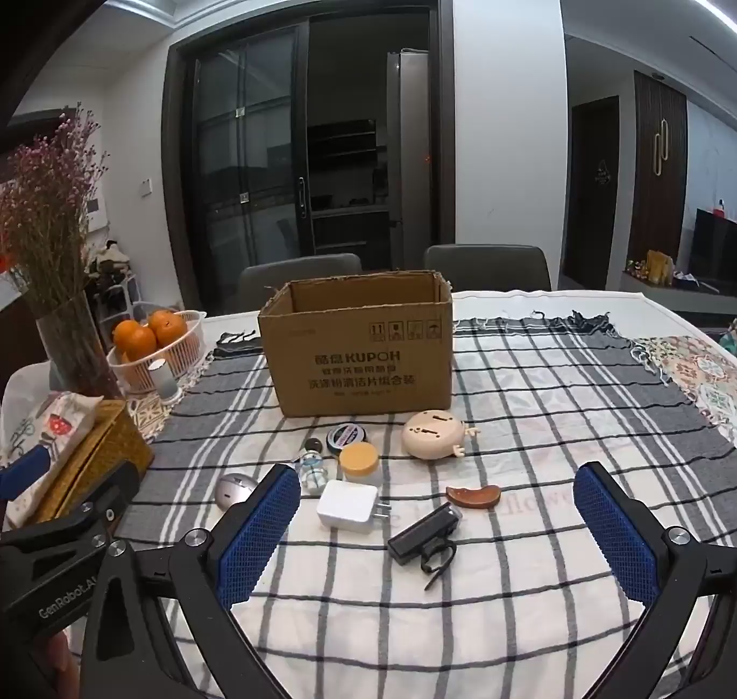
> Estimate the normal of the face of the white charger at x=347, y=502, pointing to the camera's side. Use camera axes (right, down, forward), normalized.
[-0.11, -0.87, -0.49]
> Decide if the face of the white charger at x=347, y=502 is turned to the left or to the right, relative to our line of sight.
Left
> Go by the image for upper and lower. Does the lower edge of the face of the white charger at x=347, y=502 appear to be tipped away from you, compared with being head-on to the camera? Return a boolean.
False
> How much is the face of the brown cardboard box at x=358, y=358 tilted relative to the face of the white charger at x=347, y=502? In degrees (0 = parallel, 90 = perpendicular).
90 deg
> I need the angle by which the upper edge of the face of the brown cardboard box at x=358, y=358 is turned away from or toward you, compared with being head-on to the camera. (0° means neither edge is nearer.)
31 deg toward
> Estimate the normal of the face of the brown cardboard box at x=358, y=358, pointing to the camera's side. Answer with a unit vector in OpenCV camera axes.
[-0.08, 0.49, -0.87]
